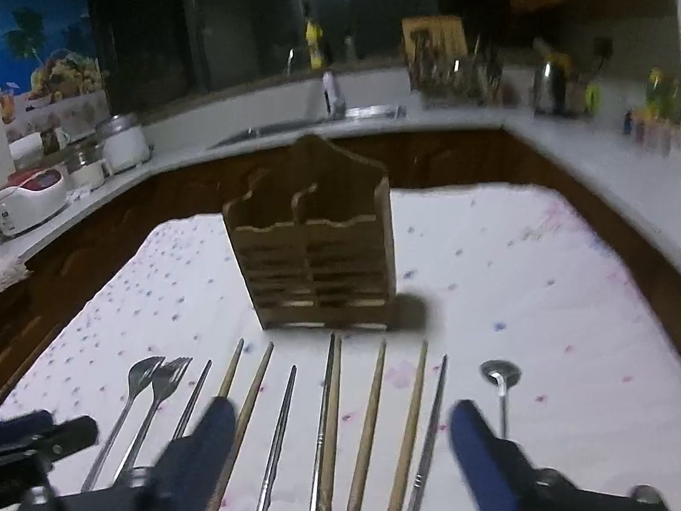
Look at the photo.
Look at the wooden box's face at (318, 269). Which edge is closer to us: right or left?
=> Right
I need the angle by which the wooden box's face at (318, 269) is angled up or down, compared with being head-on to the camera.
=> 32° down
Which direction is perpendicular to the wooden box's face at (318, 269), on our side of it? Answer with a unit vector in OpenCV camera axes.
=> x=-0.19, y=0.48, z=-0.86
